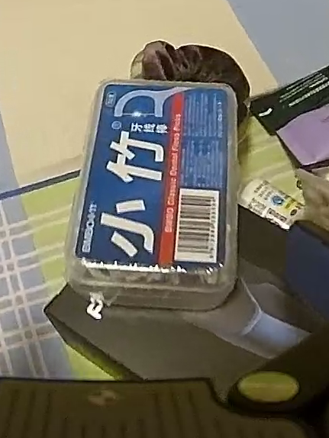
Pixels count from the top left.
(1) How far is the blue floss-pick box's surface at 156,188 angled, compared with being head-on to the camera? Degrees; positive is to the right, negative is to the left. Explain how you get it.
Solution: Normal (right, down, forward): [0.01, -0.46, -0.89]
Result: 0
